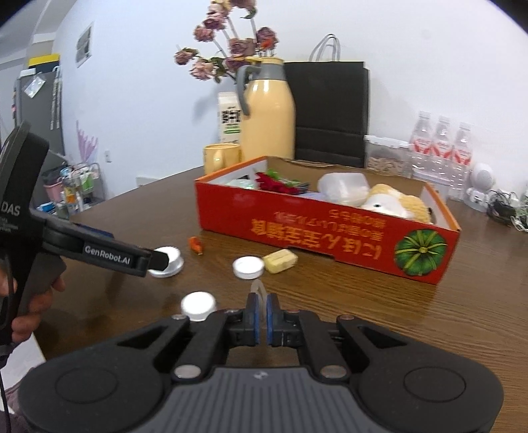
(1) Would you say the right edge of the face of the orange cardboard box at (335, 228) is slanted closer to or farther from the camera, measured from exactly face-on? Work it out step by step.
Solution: Normal (right, down, forward): x=-0.42, y=0.41, z=-0.81
Result: closer
